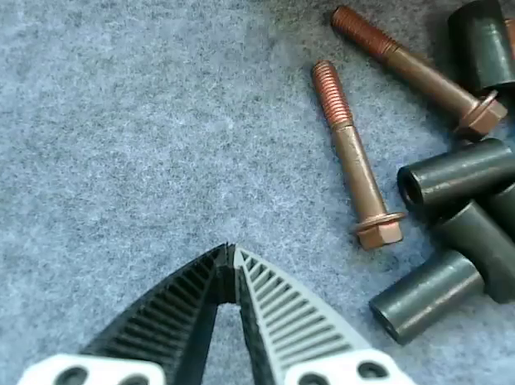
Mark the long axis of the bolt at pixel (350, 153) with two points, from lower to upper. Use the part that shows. (383, 245) and (318, 60)
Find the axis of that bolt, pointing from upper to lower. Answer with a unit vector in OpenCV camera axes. x=0.25, y=0.93, z=-0.25
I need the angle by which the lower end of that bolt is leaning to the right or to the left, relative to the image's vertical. Right by 19 degrees.
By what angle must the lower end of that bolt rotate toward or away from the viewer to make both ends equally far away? Turn it away from the viewer by 17 degrees.
